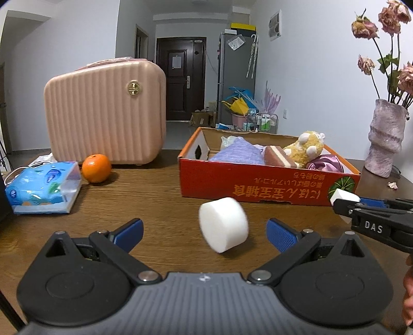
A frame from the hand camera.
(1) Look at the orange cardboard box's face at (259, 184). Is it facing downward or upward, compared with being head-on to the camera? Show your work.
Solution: Normal (right, down, forward): (-0.11, 0.45, -0.88)
Result: Down.
